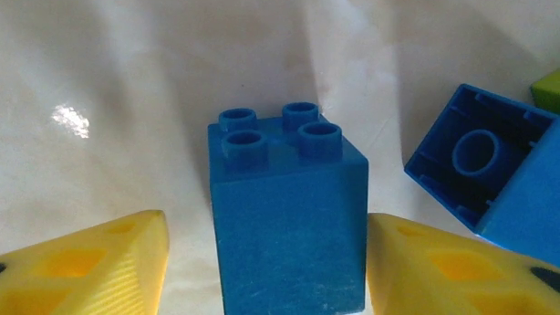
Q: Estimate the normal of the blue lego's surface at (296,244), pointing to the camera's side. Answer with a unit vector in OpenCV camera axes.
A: [0.19, 0.39, -0.90]
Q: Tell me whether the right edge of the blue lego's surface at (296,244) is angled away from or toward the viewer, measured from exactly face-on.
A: away from the viewer
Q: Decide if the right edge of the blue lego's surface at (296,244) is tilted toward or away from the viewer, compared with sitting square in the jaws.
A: away from the viewer
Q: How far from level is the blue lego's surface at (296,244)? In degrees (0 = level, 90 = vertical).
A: 1 degree
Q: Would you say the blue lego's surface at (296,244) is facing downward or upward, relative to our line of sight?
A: downward
